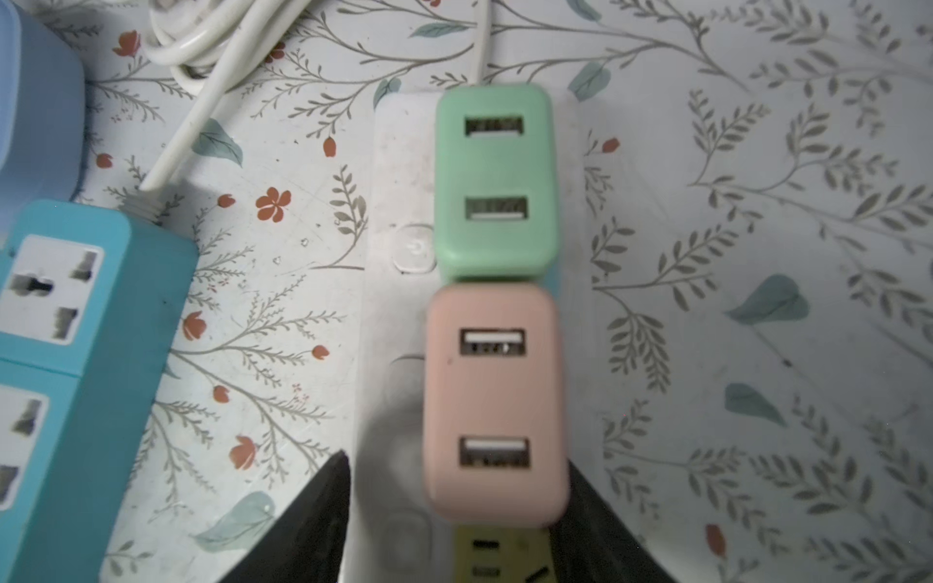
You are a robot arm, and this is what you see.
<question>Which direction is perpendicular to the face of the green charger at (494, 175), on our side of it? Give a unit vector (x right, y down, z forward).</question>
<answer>x=0.00, y=-0.19, z=-0.98</answer>
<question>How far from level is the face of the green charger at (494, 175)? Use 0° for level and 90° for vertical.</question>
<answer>1°</answer>
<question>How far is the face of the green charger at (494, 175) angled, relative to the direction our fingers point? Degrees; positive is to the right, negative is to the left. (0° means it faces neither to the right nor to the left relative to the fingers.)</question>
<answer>-5</answer>
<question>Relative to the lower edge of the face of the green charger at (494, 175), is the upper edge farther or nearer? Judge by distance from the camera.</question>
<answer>Farther</answer>
